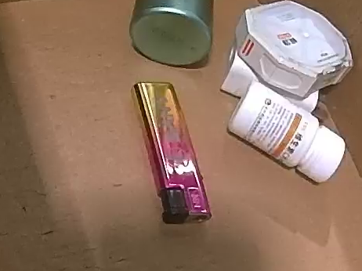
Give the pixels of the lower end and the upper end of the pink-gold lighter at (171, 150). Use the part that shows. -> (189, 223) and (149, 80)
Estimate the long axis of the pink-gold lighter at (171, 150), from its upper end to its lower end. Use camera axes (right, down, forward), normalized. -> (0.21, 0.81, -0.55)
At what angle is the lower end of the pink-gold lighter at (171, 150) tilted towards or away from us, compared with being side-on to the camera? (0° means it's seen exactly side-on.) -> 32 degrees towards
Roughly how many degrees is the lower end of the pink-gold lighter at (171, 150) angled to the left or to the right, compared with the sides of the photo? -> 16 degrees right
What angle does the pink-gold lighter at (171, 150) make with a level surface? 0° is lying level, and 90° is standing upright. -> 1 degree
